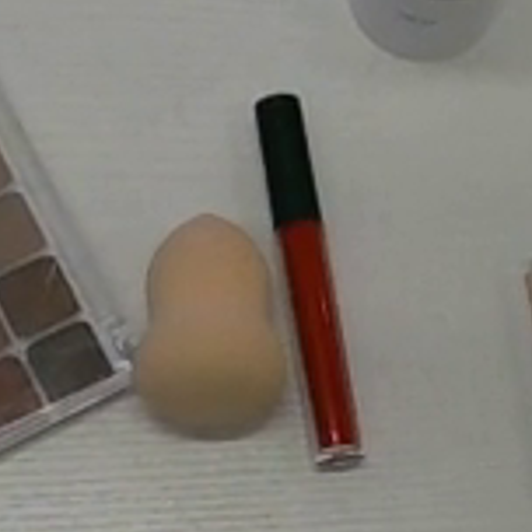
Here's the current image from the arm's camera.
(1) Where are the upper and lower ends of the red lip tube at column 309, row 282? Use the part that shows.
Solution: column 273, row 95 and column 344, row 467
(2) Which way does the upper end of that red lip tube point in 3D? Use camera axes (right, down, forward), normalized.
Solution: x=-0.17, y=-0.94, z=0.29
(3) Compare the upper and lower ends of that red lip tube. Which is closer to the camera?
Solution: lower
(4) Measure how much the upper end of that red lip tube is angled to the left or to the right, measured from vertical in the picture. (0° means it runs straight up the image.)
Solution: left by 11°
